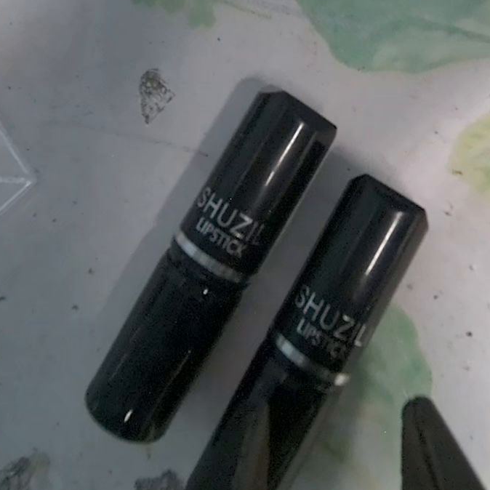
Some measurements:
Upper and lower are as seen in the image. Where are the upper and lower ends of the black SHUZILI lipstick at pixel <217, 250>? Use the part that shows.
<299, 101> and <116, 435>
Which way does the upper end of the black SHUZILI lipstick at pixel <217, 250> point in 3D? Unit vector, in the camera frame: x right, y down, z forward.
[0.48, -0.83, -0.28]
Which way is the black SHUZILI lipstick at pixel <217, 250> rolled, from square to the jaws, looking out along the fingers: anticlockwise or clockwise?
Clockwise
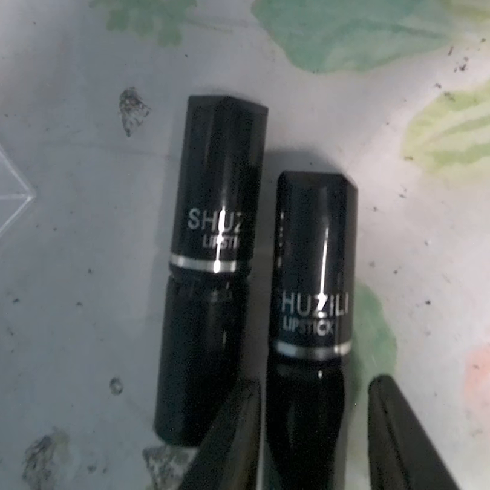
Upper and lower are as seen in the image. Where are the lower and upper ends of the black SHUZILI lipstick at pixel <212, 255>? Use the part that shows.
<188, 446> and <231, 97>
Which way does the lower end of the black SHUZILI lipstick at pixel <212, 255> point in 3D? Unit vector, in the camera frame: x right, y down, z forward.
[-0.11, 0.98, 0.16]
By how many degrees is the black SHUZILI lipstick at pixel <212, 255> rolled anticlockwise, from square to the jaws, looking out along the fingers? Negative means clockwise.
-8
